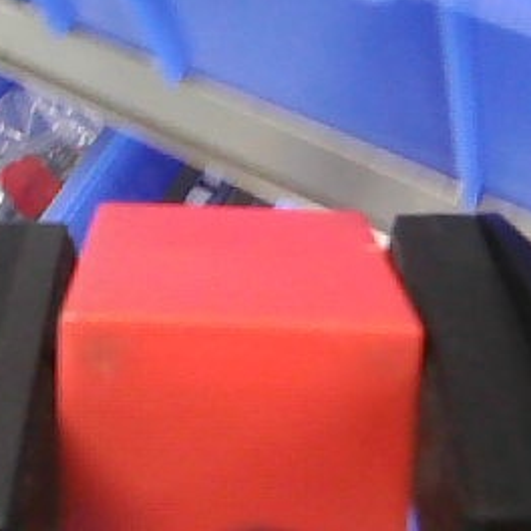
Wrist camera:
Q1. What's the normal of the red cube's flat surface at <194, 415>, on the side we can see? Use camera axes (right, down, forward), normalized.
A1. (0.15, 0.49, -0.86)

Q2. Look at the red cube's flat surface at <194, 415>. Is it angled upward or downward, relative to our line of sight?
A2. downward

